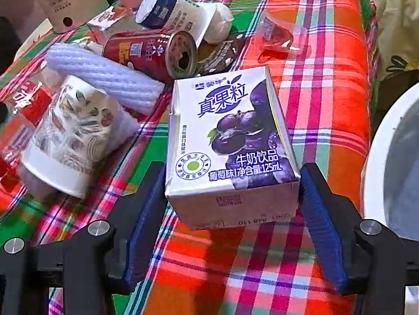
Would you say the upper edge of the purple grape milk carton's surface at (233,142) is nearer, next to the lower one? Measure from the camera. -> No.
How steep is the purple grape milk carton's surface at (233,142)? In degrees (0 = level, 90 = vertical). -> 4°.
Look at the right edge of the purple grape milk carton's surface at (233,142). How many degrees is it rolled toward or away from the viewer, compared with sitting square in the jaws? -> Toward the viewer by 9°.
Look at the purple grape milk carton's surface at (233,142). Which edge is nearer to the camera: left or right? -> The right edge.
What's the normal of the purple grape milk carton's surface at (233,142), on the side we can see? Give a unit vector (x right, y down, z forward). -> x=-0.21, y=-0.58, z=-0.79
